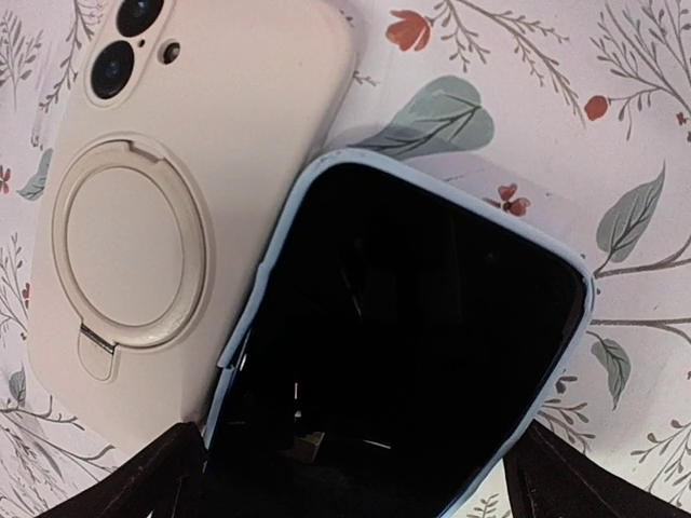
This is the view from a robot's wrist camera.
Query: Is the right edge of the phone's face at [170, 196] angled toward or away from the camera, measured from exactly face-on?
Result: toward the camera
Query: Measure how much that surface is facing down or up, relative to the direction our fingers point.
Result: 14° up
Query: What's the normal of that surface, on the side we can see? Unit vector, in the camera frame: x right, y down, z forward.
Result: [-0.10, 0.19, -0.98]
